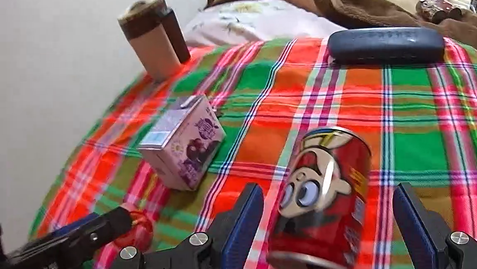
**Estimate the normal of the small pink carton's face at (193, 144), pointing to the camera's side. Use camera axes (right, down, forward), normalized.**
[0.84, -0.02, -0.55]

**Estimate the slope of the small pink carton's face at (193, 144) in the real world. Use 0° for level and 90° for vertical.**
87°

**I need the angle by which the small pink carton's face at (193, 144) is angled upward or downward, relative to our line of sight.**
0°

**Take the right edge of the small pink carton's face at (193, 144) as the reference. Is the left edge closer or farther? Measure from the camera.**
closer

